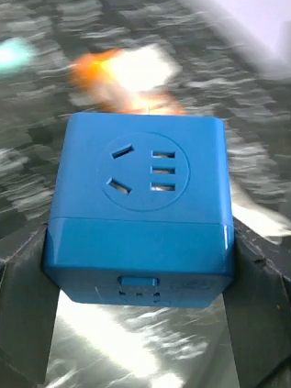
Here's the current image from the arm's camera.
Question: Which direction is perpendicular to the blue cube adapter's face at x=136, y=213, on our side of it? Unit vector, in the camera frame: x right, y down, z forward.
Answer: x=-0.01, y=-0.43, z=-0.91

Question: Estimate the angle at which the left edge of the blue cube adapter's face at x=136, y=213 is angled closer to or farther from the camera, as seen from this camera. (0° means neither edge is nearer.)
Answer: 2 deg farther

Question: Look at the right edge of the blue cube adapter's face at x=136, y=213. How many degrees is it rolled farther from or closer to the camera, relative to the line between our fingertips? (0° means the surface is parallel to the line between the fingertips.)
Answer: 1 deg closer

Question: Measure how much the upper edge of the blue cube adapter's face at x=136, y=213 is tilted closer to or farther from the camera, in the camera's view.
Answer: 22 deg farther

